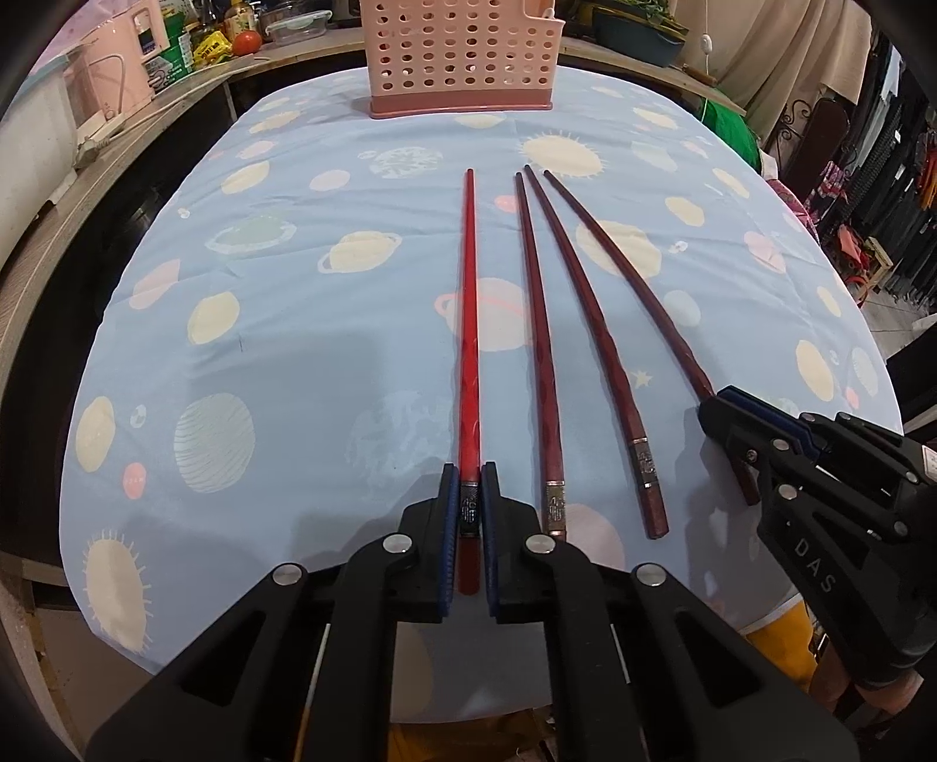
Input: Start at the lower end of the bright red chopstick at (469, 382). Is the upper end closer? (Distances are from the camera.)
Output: no
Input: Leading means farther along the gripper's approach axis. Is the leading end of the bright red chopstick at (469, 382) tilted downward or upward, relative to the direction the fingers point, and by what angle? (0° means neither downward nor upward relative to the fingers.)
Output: up by 46°
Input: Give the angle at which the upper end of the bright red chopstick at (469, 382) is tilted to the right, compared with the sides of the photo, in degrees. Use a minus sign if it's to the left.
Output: 0
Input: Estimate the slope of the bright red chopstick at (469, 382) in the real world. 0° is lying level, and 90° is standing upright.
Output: 2°
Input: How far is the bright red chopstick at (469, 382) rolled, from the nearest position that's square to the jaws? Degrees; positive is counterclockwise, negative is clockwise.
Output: 0
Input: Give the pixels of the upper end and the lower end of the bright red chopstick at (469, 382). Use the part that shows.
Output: (469, 169) and (469, 594)
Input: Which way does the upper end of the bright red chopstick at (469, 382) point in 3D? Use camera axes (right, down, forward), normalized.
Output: x=0.00, y=-0.88, z=0.47
